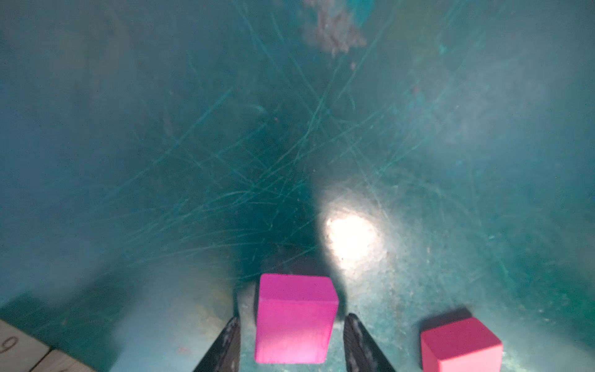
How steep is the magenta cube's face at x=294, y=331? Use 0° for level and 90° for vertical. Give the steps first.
Normal (right, down, forward): (0.10, 0.21, -0.97)
Up: (0.10, 0.25, -0.96)
Result: 2°
